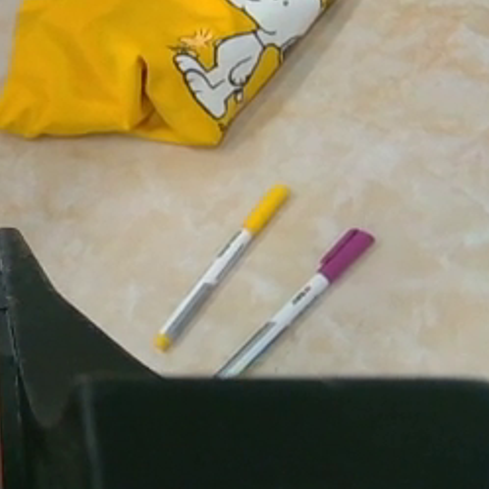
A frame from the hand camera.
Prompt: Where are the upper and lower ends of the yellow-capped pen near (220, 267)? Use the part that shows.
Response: (283, 185) and (157, 348)

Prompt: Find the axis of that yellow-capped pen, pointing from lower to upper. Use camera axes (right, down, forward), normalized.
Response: (0.56, -0.75, 0.34)

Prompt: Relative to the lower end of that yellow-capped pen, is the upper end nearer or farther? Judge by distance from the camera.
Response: farther

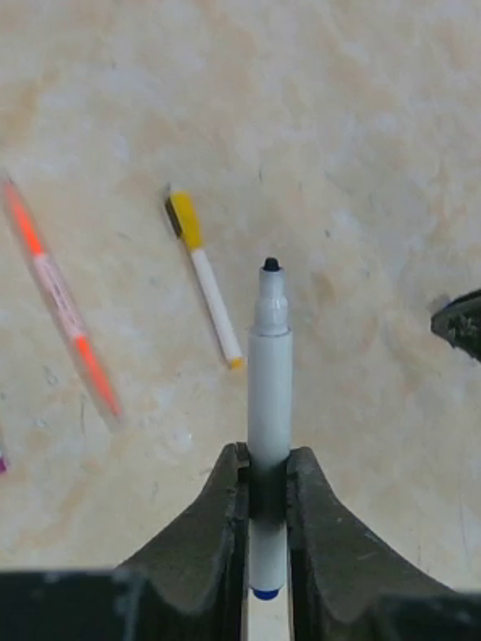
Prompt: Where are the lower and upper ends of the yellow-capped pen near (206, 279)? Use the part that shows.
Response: (238, 367) and (173, 186)

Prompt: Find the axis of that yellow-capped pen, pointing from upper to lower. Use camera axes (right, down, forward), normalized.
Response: (0.34, 0.93, -0.13)

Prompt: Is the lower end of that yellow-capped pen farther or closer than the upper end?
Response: closer

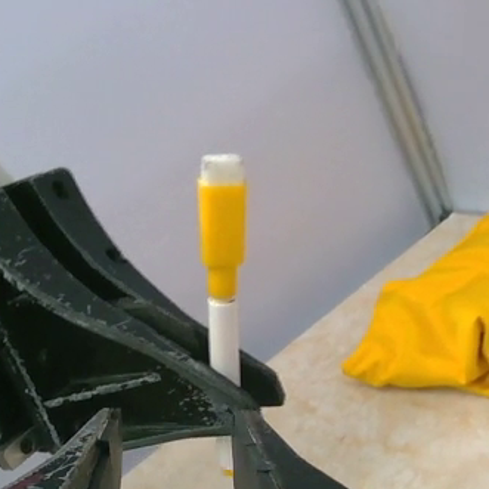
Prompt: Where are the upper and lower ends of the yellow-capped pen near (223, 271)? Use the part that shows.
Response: (222, 154) and (224, 383)

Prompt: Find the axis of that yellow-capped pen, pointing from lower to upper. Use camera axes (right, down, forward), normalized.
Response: (0.01, -0.89, -0.45)

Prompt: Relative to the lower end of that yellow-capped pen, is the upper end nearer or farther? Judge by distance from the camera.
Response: nearer

